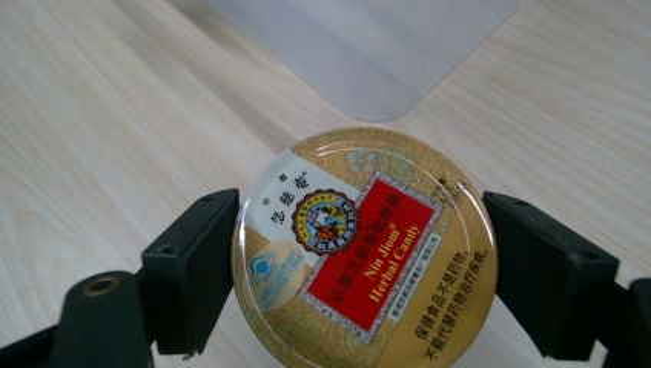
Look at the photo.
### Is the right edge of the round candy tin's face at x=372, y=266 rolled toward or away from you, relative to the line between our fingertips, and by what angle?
0 deg

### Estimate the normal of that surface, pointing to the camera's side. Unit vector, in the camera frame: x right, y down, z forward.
(0.00, -0.22, -0.97)

